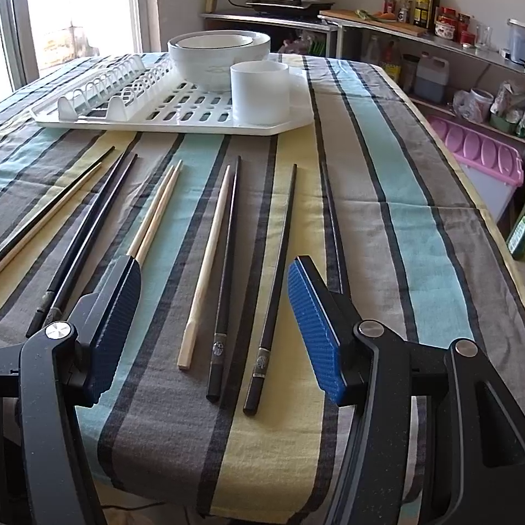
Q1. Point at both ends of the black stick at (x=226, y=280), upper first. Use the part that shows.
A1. (x=238, y=156) and (x=212, y=402)

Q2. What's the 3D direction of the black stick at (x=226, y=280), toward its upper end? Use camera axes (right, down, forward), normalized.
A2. [0.00, -0.74, 0.67]

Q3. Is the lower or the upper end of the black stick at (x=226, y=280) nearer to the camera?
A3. Lower.

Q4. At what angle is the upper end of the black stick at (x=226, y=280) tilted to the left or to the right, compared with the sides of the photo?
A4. Right by 6°.

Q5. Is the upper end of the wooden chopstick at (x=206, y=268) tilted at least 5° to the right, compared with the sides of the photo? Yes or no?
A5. Yes.

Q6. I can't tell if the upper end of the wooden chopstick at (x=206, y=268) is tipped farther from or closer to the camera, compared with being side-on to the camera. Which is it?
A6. Farther.

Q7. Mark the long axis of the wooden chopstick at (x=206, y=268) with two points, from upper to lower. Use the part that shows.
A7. (x=230, y=165) and (x=181, y=369)

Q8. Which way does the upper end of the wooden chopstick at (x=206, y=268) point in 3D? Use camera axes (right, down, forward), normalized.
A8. [0.05, -0.74, 0.67]

